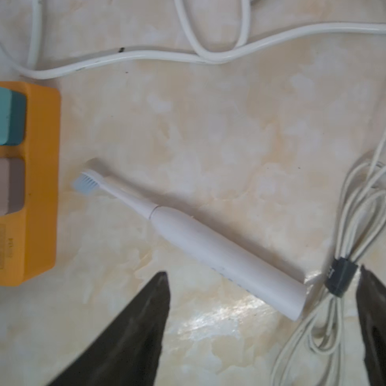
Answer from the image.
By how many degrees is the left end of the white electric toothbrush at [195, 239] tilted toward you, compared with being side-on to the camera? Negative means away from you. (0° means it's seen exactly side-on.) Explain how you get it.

Ends: left [84, 168]; right [302, 307]
Axis, right to left (right, down, forward): x=-0.82, y=-0.48, z=0.32
Result: -16

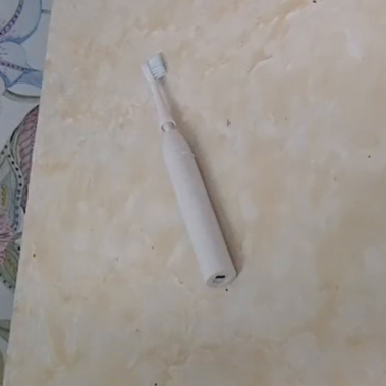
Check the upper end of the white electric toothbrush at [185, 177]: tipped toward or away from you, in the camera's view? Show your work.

Ends: upper [144, 59]; lower [224, 287]
Axis, lower to upper (right, down, forward): x=-0.26, y=-0.72, z=0.64
Result: Away.

